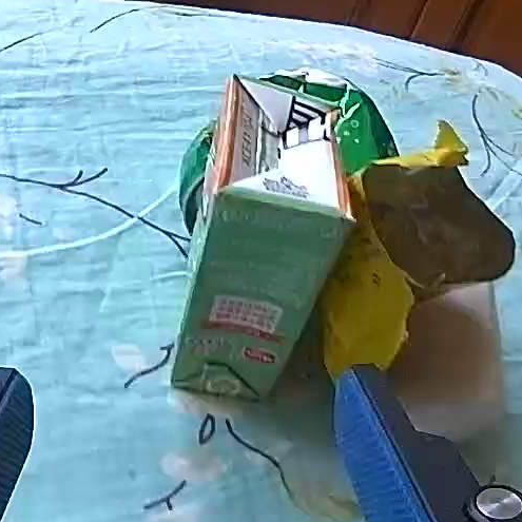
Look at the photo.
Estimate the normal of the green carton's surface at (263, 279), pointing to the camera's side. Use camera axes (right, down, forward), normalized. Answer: [-0.07, 0.75, -0.66]
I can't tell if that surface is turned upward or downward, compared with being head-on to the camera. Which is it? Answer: Down
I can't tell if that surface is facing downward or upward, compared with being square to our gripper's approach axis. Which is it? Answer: Down
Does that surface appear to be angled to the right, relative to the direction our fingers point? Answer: No
